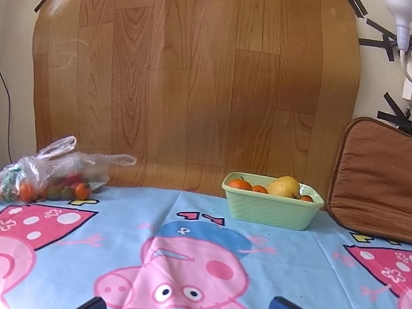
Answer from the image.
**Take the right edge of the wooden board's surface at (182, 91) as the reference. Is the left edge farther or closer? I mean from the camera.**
Farther.

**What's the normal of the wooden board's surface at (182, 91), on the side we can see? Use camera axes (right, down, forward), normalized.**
[-0.12, 0.23, -0.97]

